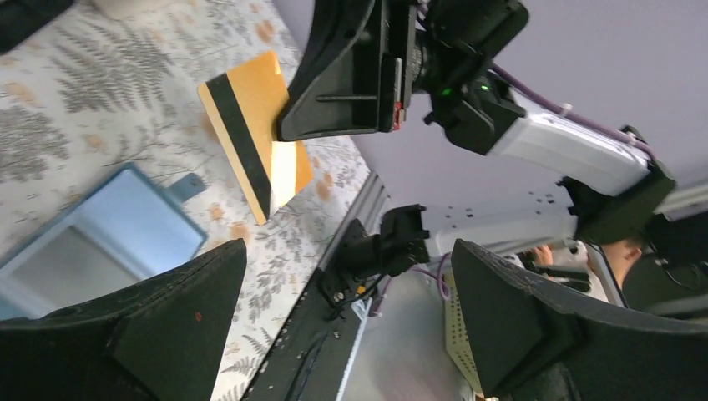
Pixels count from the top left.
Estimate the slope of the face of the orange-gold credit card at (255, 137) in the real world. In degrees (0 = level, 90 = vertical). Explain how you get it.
Normal (right, down, forward): (0.83, 0.15, -0.54)
Up: (0.82, -0.36, -0.44)
Result: 30°

